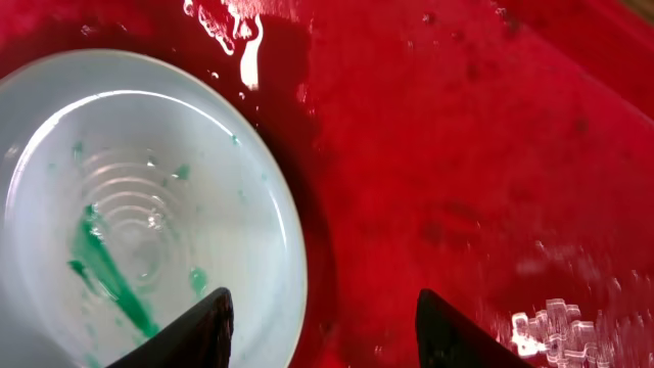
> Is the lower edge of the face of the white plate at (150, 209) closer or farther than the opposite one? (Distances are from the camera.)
Farther.
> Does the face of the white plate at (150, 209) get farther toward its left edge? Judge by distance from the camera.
Yes.
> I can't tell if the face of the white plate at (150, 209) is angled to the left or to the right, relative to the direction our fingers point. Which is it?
To the left.
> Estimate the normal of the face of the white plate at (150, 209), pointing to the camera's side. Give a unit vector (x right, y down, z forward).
[-0.13, 0.11, -0.99]
